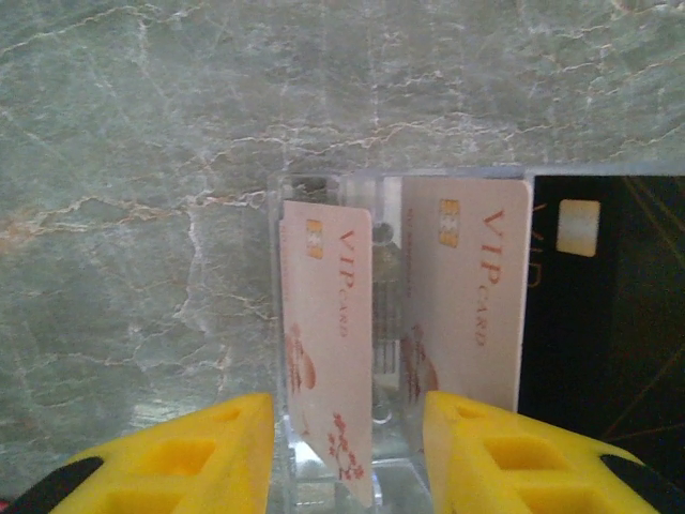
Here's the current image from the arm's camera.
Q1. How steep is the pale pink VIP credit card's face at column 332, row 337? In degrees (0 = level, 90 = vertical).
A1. 61 degrees

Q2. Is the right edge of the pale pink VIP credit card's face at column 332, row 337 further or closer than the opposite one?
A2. closer

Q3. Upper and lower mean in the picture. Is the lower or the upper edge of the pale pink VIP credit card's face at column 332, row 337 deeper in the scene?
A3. lower

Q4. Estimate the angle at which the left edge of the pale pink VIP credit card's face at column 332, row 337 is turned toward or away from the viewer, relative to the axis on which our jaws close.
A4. away by 56 degrees

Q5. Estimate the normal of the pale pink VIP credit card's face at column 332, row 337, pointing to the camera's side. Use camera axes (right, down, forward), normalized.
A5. x=-0.83, y=0.13, z=-0.54

